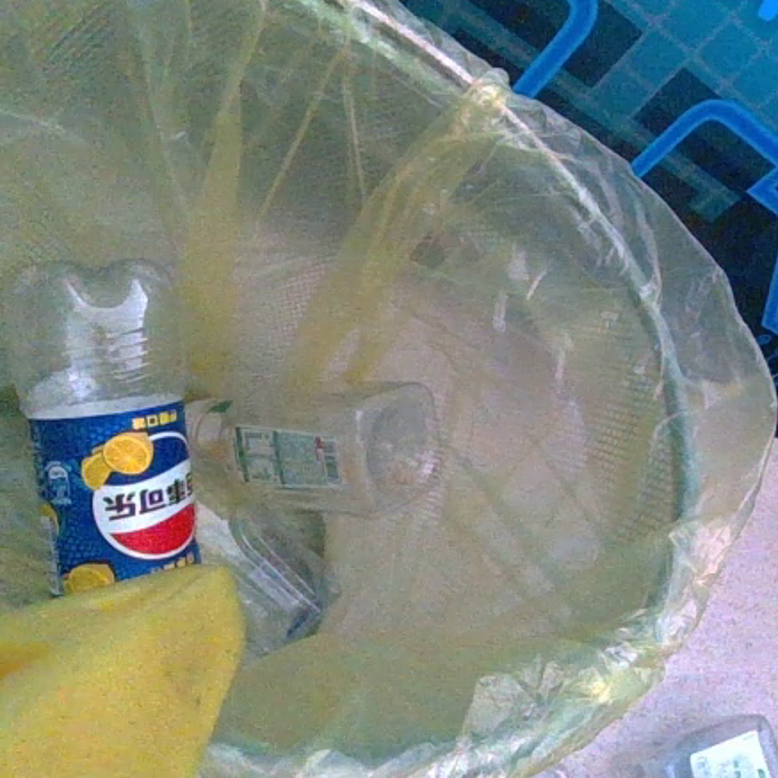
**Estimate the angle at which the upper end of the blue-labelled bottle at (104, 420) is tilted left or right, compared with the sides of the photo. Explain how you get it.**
Ends: upper (81, 262); lower (128, 579)
Result: left by 8°

